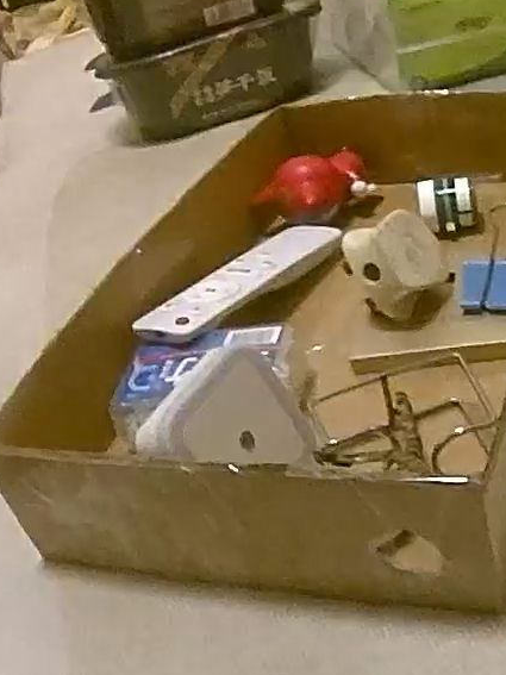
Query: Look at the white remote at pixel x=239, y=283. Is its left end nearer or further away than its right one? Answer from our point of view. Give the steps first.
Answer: Ends: left x=141, y=344; right x=338, y=225
Axis, right to left (right, down, forward): x=-0.60, y=0.41, z=-0.69
Result: Nearer.
